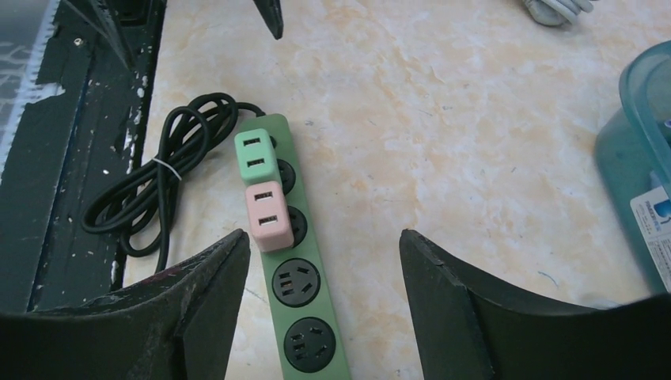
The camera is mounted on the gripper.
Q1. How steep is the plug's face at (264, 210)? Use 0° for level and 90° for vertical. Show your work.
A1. Normal (right, down, forward): x=0.03, y=-0.42, z=-0.91
Up: x=0.02, y=-0.40, z=-0.92
Result: 1°

